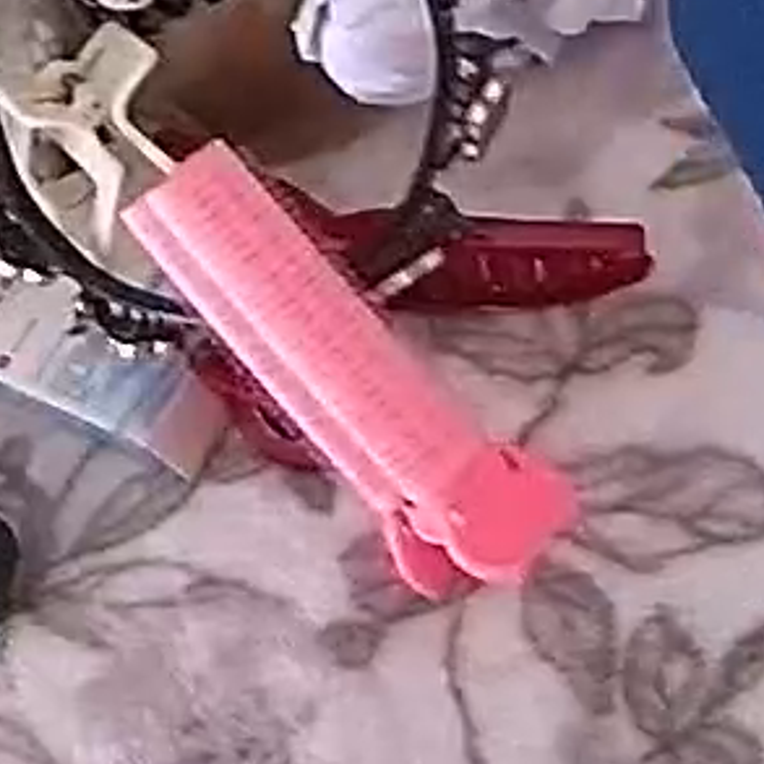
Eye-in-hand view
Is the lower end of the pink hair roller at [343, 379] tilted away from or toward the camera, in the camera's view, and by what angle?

10° away

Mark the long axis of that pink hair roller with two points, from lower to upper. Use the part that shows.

[521, 577] and [169, 172]

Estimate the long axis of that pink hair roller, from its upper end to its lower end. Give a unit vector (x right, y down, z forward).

[0.62, 0.76, 0.19]

